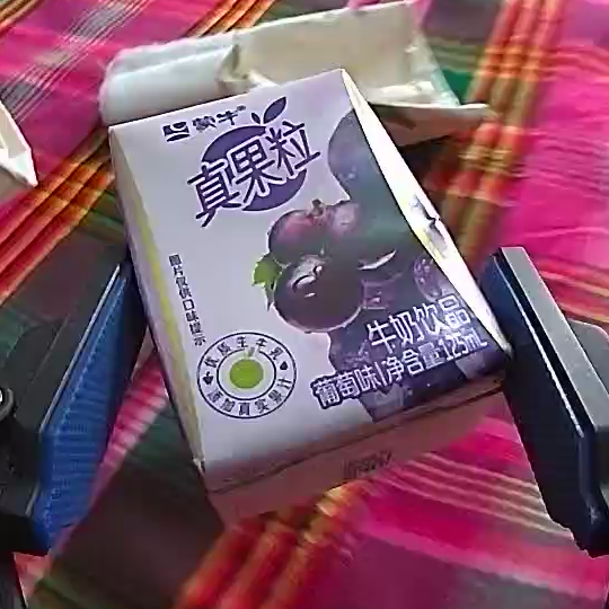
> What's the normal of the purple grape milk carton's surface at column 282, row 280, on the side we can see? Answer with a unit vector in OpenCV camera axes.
(-0.05, -0.44, -0.90)
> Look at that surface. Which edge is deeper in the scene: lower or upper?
Upper.
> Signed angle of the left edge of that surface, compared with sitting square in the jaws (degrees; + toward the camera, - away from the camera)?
-3
